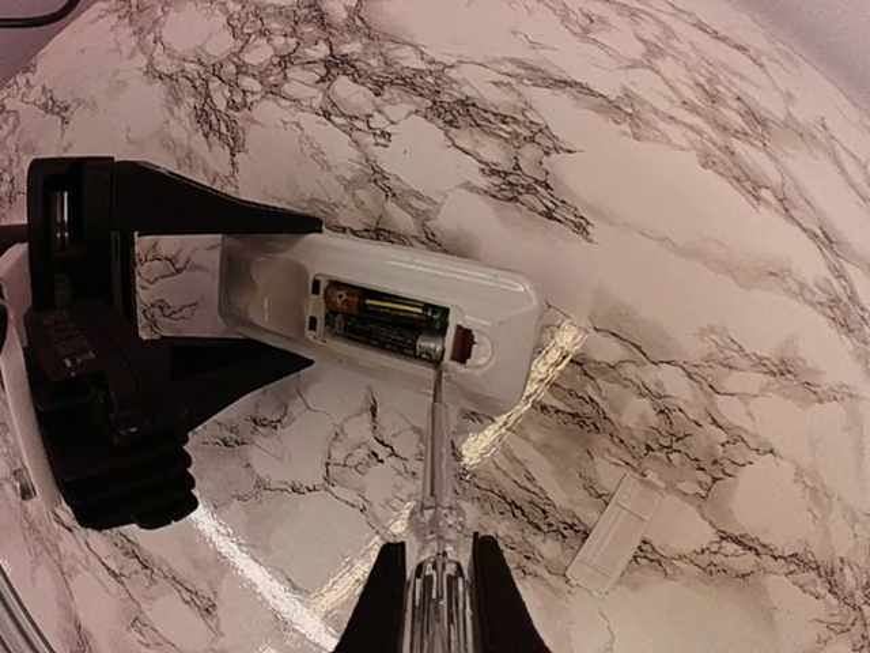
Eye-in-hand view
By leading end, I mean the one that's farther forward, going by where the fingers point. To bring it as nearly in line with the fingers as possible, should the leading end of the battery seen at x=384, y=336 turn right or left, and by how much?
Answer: Turn it 67 degrees right
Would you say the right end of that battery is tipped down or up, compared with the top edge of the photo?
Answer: Down
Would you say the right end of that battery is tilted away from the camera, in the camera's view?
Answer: No
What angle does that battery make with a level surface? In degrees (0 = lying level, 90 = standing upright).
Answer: 13 degrees
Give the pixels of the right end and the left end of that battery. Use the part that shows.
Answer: x=444, y=350 and x=325, y=321
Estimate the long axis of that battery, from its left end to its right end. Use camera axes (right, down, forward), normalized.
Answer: (0.93, 0.20, -0.32)
